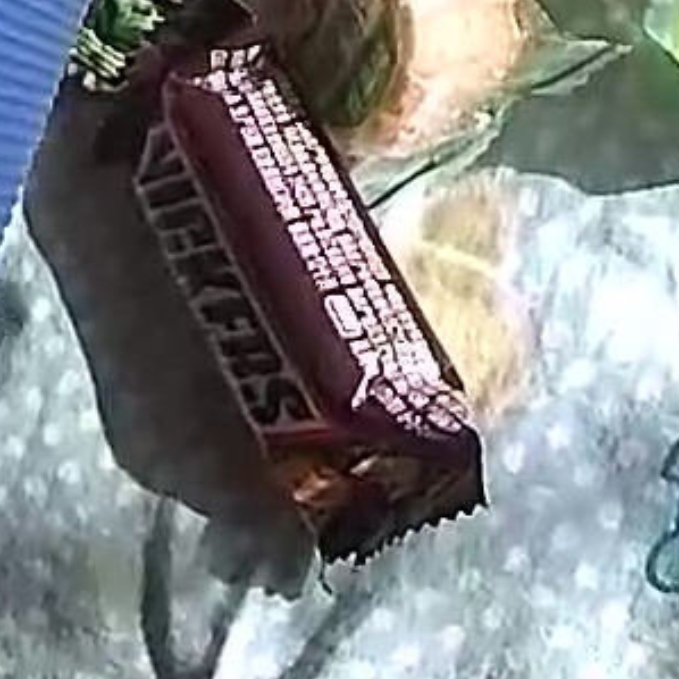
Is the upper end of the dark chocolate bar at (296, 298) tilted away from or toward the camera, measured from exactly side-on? Away.
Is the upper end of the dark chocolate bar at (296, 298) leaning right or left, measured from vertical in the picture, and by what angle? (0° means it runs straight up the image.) 26 deg left.
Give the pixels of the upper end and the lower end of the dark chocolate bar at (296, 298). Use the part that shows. (184, 54) and (419, 533)
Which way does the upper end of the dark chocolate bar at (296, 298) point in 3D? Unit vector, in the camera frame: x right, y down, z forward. x=-0.41, y=-0.89, z=0.21
